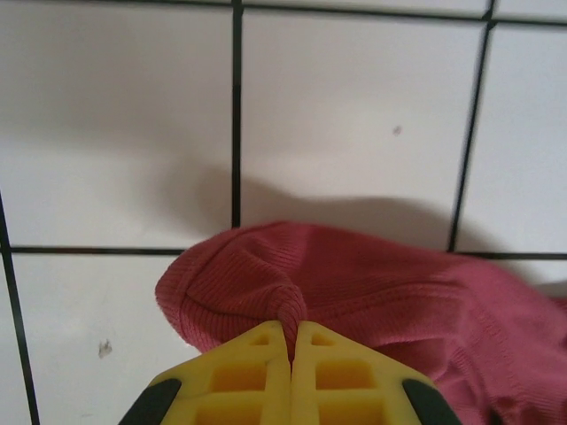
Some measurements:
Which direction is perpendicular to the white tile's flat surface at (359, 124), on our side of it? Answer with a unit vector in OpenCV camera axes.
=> x=0.06, y=0.25, z=-0.97
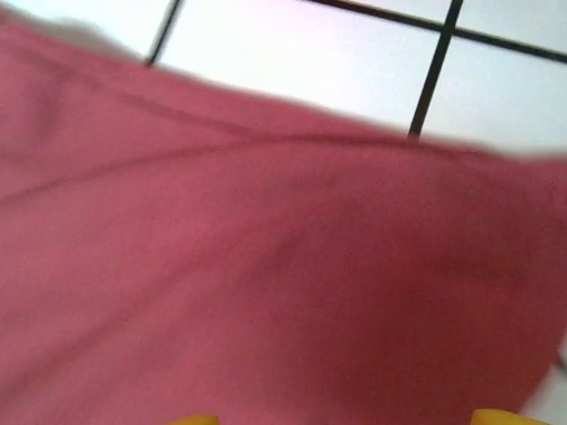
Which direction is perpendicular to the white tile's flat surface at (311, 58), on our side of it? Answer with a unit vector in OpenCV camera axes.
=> x=-0.19, y=-0.27, z=-0.94
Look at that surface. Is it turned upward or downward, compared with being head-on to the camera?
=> Up
